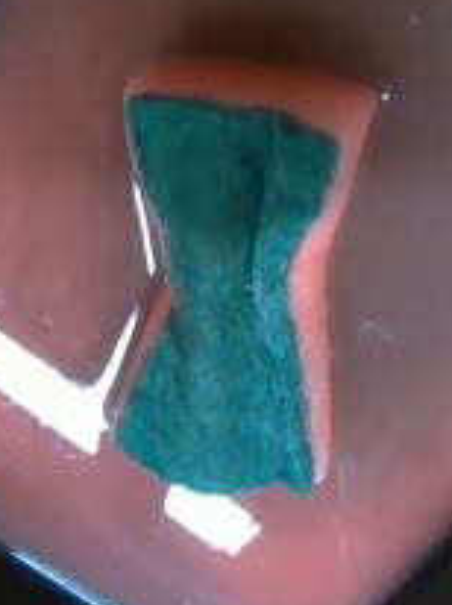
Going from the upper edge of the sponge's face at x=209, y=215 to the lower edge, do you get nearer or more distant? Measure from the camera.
more distant
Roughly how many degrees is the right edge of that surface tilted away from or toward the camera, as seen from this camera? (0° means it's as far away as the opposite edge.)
16° toward
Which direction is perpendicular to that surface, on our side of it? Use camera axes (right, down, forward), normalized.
(-0.25, 0.42, -0.87)
